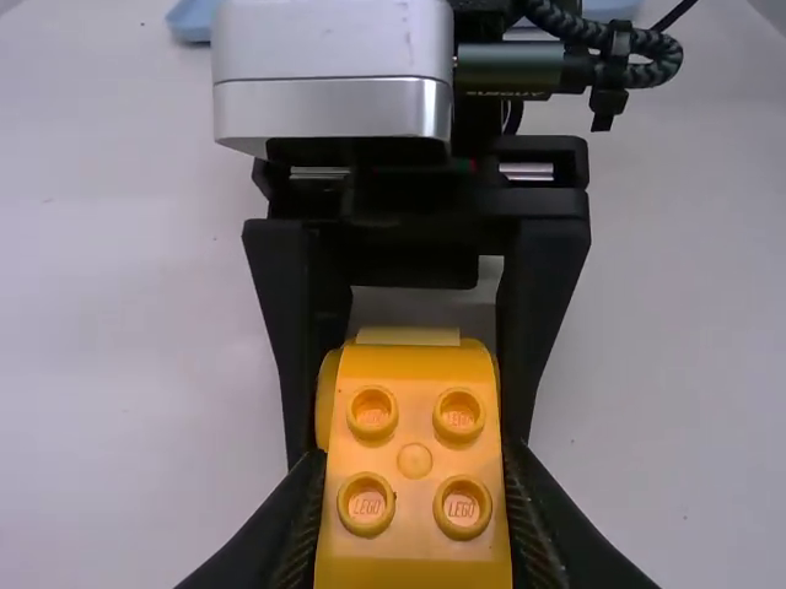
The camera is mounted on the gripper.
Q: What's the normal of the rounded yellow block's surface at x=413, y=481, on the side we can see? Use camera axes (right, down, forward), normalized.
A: x=-0.06, y=-0.58, z=-0.82
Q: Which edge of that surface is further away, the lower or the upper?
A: Upper
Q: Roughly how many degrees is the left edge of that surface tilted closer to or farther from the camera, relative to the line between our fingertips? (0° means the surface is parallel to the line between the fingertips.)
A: Farther by 2°
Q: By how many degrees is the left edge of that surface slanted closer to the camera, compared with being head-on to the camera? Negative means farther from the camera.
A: -1
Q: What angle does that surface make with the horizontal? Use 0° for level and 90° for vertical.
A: 5°
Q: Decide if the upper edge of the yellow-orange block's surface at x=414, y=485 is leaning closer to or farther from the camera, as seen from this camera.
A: Farther
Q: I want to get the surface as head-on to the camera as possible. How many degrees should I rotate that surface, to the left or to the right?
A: Turn it right by 2°
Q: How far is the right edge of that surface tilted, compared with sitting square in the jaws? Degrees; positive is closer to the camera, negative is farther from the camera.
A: 2
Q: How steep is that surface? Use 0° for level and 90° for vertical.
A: 5°
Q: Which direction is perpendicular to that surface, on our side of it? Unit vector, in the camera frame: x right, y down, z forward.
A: x=-0.06, y=-0.57, z=-0.82
